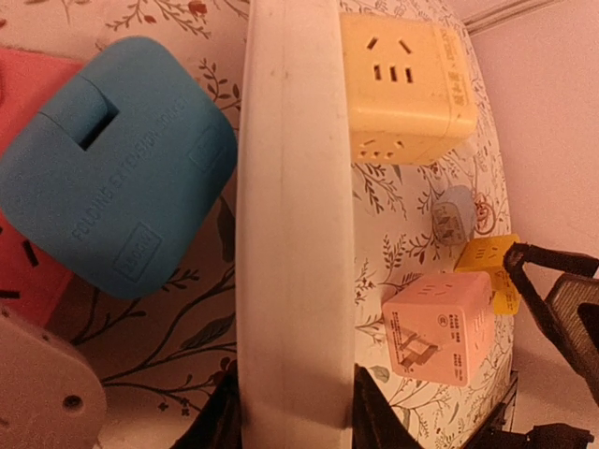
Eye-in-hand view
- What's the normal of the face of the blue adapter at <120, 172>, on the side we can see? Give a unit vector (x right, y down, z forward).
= (0.75, -0.02, -0.66)
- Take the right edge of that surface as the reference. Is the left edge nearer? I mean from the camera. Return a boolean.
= true
